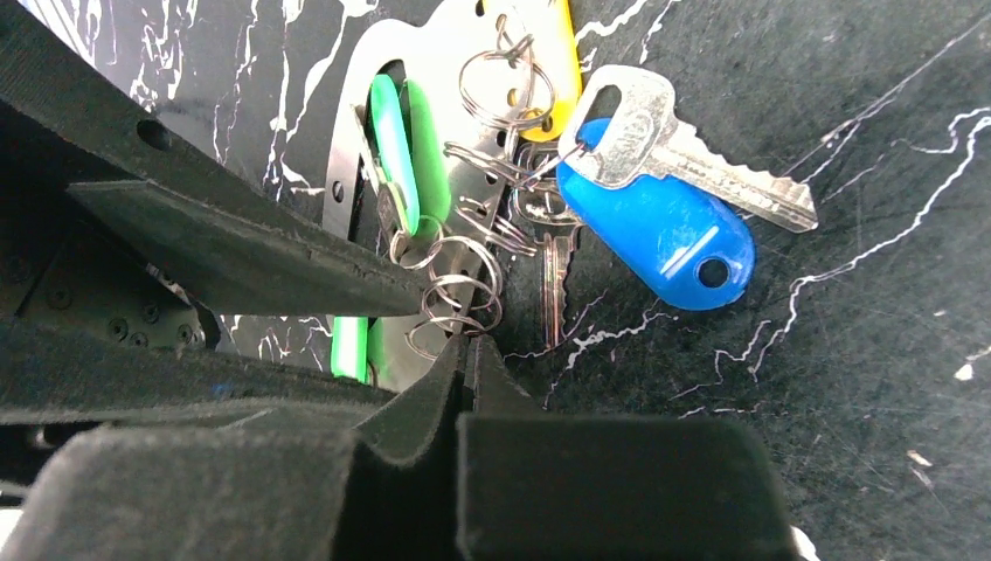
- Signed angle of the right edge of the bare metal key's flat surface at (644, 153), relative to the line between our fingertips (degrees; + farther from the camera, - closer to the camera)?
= -29
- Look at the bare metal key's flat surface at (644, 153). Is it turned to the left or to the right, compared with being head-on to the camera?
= left
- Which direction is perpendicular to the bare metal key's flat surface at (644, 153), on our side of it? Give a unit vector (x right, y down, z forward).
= [-0.48, 0.02, -0.88]
